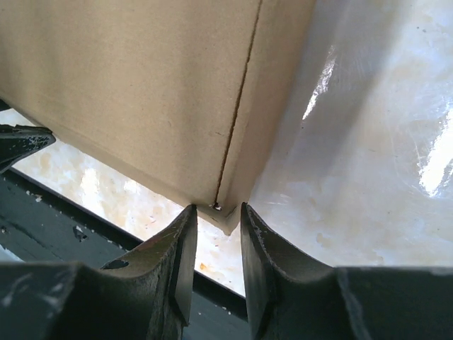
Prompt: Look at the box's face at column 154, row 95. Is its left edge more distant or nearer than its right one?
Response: more distant

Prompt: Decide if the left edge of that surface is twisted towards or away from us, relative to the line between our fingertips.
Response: away

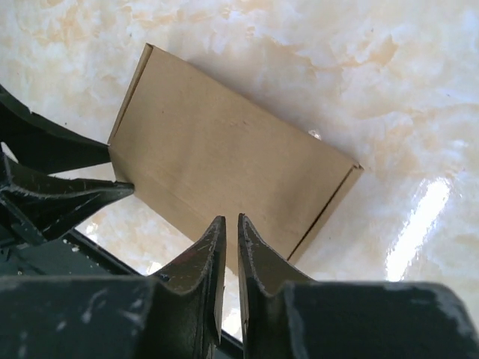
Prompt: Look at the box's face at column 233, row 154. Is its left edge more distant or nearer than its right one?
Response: more distant

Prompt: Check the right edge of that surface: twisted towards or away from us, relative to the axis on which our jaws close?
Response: towards

